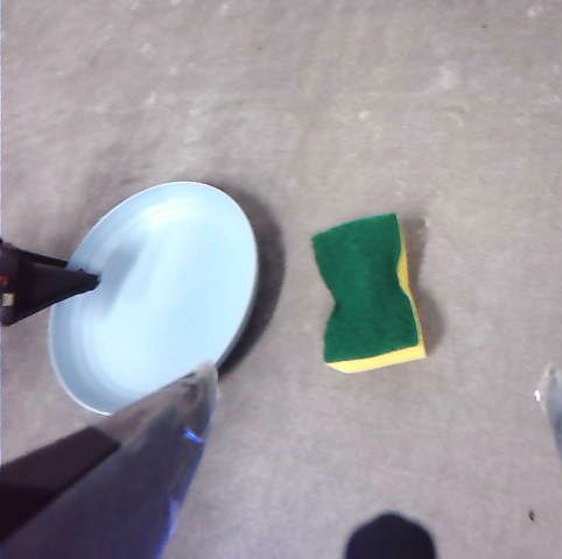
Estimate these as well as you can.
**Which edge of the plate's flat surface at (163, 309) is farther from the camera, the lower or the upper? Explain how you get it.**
Normal (right, down, forward): [-0.49, -0.34, -0.80]
Result: The upper edge

